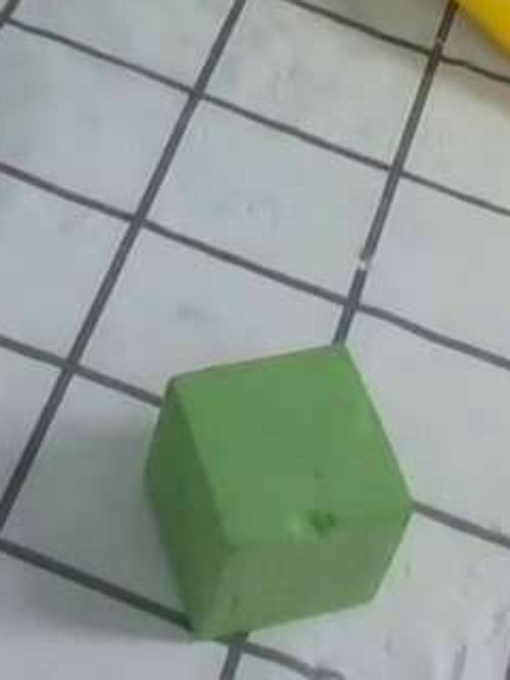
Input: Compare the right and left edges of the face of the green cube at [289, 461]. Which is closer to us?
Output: Left
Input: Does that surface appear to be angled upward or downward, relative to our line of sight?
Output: Up
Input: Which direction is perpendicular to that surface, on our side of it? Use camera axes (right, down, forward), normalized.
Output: [0.17, -0.55, -0.82]
